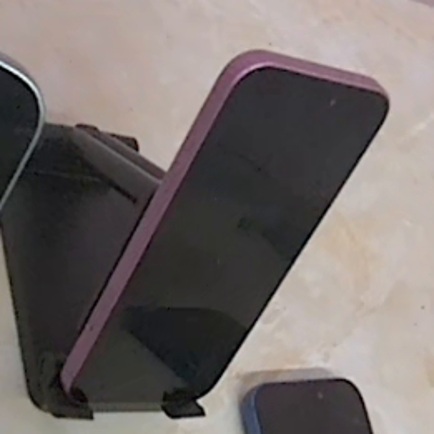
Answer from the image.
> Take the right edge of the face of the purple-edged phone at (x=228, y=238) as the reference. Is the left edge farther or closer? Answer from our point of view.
Closer.
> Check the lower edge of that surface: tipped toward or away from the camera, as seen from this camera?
Away.
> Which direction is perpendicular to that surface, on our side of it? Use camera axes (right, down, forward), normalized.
[0.42, 0.66, -0.62]
